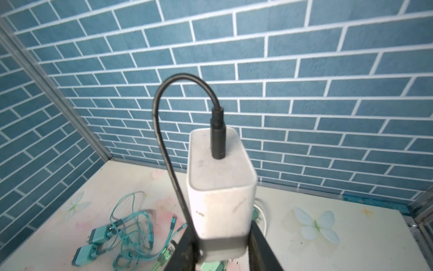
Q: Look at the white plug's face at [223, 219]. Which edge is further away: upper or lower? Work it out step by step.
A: Normal (right, down, forward): (0.09, 0.44, -0.89)
Result: the lower edge
